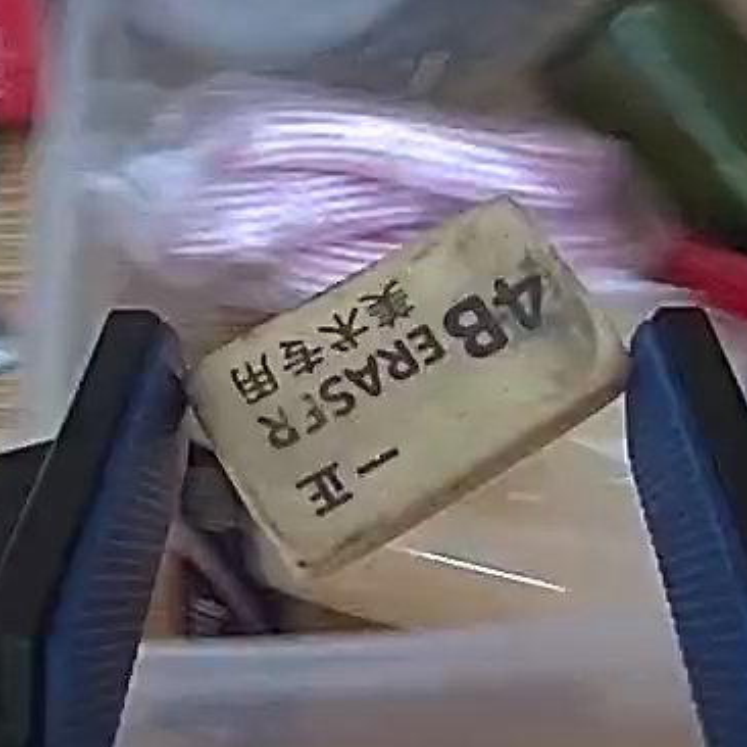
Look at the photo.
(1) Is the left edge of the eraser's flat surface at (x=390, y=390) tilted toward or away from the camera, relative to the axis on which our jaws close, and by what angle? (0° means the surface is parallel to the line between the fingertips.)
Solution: away by 4°
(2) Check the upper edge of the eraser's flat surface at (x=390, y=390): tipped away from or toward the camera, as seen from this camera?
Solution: away
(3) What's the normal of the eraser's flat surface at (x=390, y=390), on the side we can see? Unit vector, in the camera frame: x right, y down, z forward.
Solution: (-0.08, -0.33, -0.94)
